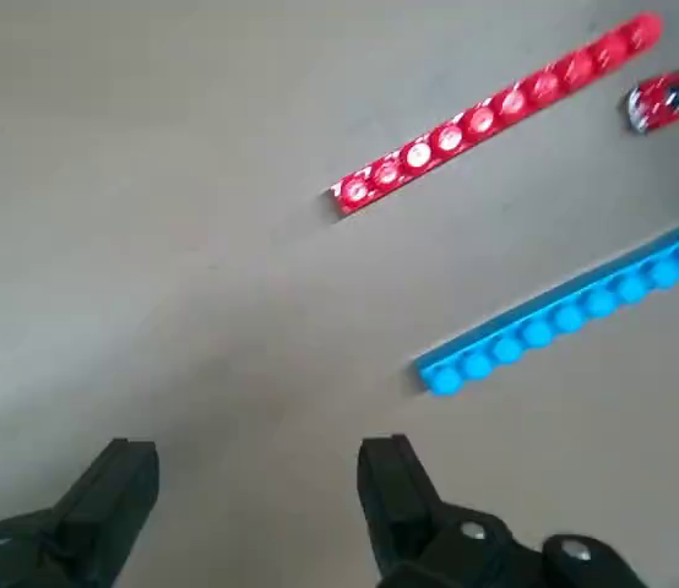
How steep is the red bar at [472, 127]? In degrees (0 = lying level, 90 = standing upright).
0 degrees
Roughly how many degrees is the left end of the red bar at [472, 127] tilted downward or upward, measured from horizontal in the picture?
29 degrees down
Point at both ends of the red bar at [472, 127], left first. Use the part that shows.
[335, 202] and [661, 22]
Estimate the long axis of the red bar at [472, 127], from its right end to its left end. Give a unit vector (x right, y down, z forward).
x=-0.88, y=0.48, z=-0.02
